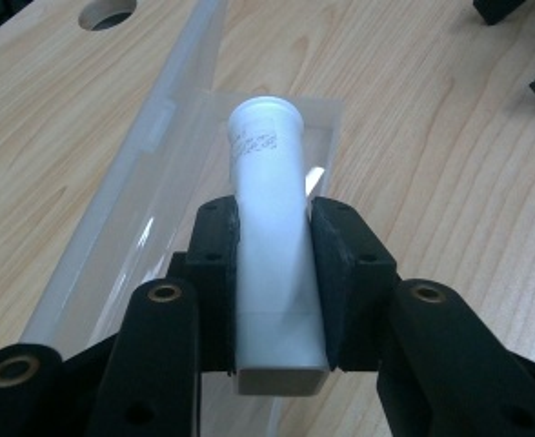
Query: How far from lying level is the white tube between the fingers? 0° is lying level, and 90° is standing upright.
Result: 4°
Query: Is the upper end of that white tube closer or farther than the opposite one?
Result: Farther
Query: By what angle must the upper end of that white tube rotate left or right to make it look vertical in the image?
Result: Turn it 4° right
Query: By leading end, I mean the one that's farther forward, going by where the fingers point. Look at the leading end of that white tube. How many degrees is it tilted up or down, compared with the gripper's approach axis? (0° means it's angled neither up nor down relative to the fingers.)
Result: 37° up
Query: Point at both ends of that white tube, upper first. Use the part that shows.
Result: (x=263, y=97) and (x=282, y=394)
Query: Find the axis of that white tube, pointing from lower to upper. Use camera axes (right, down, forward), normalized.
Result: [-0.05, -0.82, 0.58]
